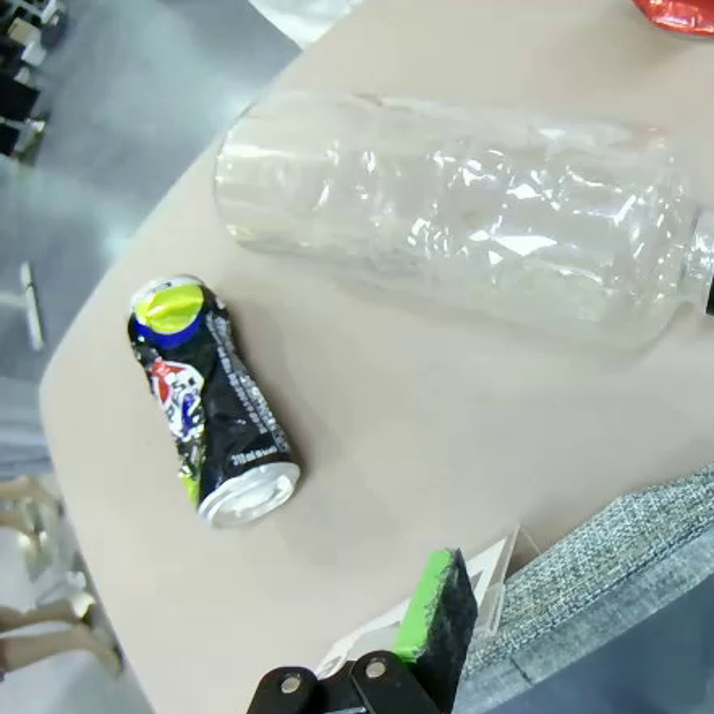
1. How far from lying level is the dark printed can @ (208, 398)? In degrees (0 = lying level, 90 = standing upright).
0 deg
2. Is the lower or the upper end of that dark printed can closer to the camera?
lower
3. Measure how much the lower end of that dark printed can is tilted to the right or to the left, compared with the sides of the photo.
right by 25 deg
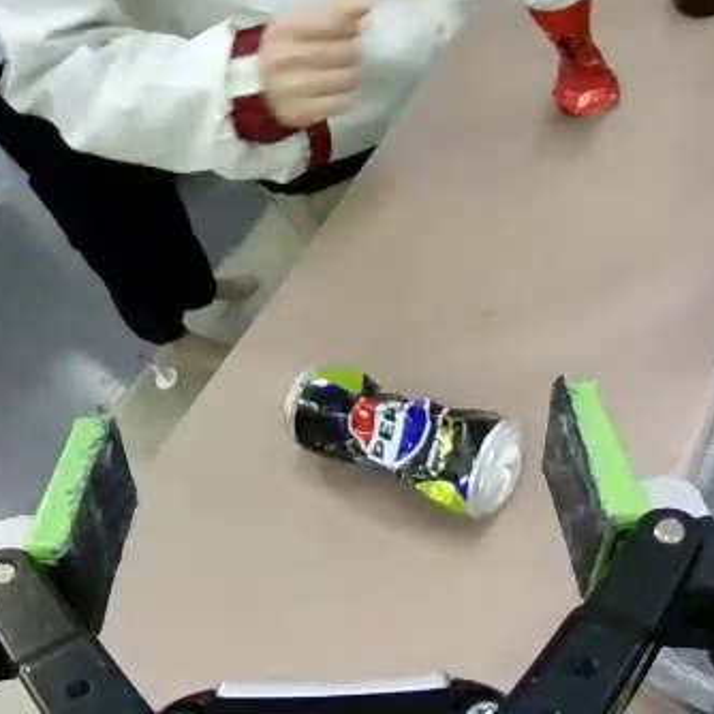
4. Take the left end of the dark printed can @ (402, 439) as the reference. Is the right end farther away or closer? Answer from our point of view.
closer
